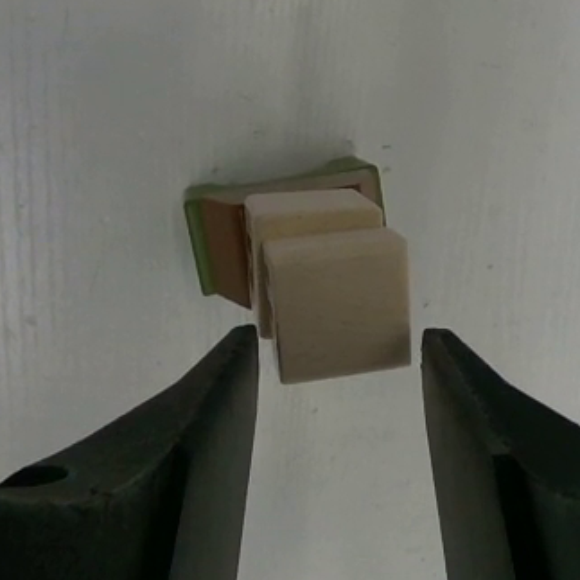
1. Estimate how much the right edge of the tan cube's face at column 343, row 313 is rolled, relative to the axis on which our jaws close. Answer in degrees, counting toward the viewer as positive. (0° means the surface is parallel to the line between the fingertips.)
-13
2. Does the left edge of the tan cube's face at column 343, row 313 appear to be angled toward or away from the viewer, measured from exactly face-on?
Toward the viewer.
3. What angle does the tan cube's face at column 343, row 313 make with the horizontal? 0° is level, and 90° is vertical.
3°.
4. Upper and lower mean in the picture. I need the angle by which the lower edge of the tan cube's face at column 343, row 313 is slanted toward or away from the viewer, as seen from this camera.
Away from the viewer by 15°.
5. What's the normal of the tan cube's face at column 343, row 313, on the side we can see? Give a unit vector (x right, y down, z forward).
[0.14, 0.22, -0.96]
